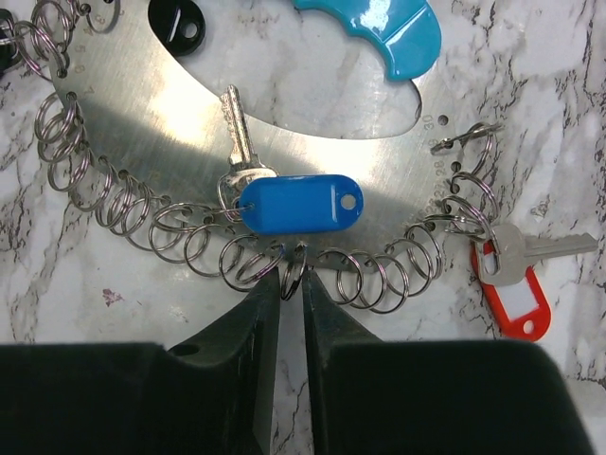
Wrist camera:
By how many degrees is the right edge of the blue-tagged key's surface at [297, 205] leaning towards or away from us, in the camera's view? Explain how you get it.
Normal (right, down, forward): x=0.05, y=-0.05, z=-1.00
Result: Away by 2 degrees.
